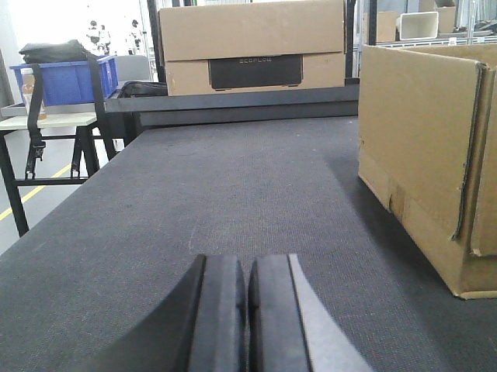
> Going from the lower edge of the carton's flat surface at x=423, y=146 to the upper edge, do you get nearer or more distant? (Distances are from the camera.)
nearer
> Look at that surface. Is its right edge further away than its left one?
no
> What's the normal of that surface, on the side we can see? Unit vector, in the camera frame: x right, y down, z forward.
[-1.00, 0.10, 0.02]
